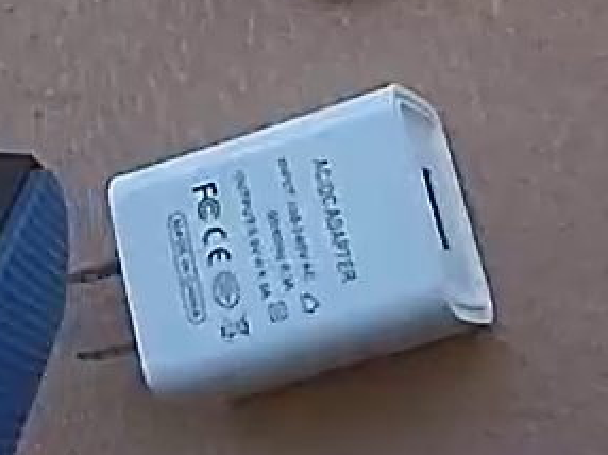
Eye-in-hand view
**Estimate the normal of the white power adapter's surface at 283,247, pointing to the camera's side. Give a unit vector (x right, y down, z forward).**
(-0.38, -0.11, -0.92)

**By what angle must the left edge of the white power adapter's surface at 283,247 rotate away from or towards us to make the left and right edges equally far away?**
turn it towards us by 24 degrees

